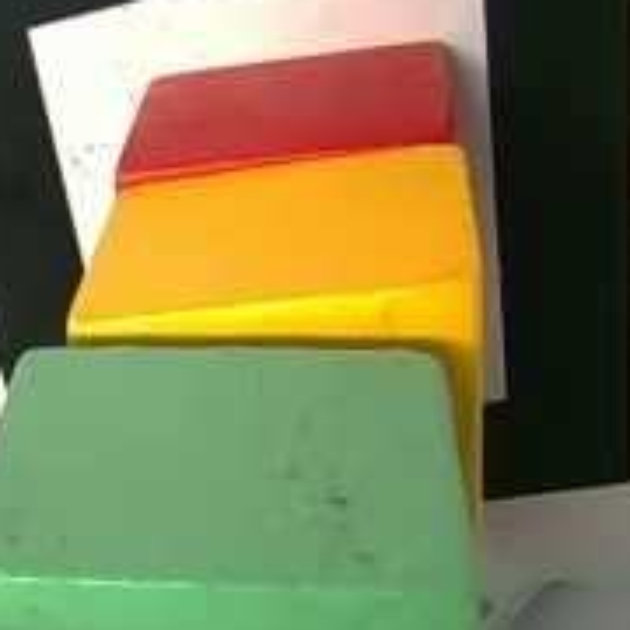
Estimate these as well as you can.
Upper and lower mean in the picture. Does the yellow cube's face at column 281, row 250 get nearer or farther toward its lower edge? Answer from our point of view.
Nearer.
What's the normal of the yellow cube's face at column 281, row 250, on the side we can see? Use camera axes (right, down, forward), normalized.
(-0.06, -0.92, -0.39)
